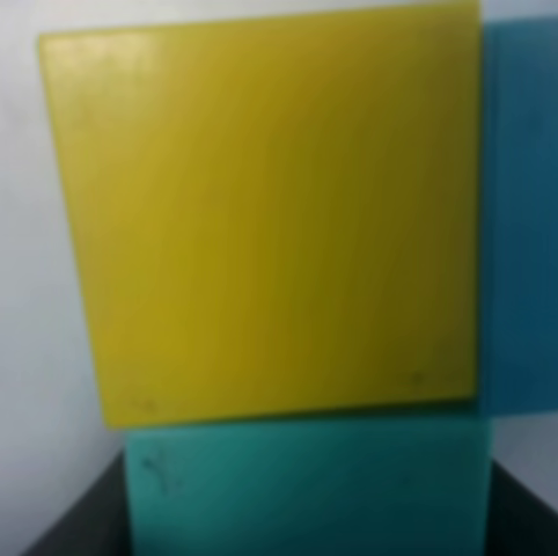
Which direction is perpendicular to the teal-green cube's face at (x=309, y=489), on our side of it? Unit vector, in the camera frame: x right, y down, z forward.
(0.03, 0.28, -0.96)

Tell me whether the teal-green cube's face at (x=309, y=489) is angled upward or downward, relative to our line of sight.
Down.

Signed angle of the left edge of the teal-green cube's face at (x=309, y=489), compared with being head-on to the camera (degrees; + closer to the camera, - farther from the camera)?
4

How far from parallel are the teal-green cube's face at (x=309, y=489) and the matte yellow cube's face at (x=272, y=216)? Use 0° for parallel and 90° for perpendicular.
2°.

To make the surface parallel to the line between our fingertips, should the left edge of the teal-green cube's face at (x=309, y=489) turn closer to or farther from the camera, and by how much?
Turn it 1° closer to the camera.

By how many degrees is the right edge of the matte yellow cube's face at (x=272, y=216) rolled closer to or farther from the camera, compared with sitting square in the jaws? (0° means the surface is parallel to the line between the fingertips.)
0°.

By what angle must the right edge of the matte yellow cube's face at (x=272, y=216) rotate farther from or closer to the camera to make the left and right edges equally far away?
Turn it 3° closer to the camera.

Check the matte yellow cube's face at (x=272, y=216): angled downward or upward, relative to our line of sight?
Down.

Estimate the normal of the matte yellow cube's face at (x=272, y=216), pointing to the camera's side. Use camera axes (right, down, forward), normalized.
(0.05, 0.31, -0.95)

